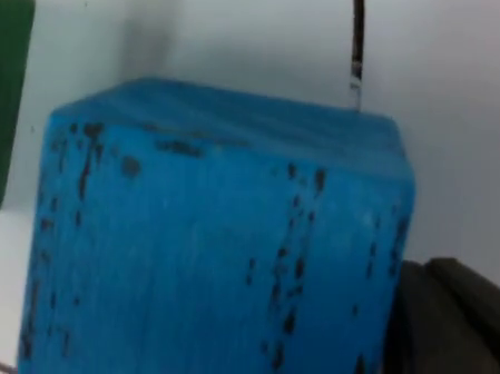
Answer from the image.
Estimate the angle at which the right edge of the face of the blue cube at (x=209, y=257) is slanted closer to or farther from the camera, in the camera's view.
9° closer

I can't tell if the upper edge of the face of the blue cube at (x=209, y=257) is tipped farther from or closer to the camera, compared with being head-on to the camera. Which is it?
Closer

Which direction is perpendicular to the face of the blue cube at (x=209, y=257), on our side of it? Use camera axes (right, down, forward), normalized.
[-0.08, 0.18, -0.98]

